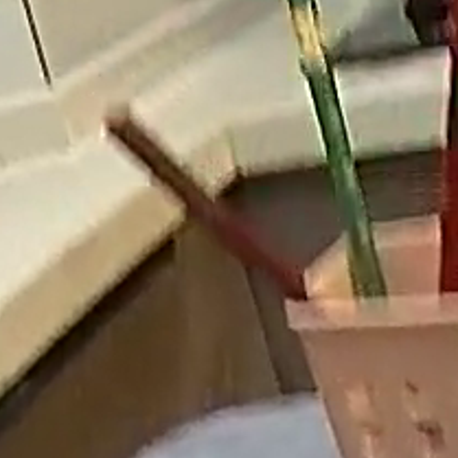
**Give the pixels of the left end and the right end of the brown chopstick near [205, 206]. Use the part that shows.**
[107, 115] and [302, 297]

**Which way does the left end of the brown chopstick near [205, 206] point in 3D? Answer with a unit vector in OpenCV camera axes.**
x=-0.69, y=-0.65, z=-0.31

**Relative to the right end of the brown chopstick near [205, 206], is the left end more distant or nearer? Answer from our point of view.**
nearer

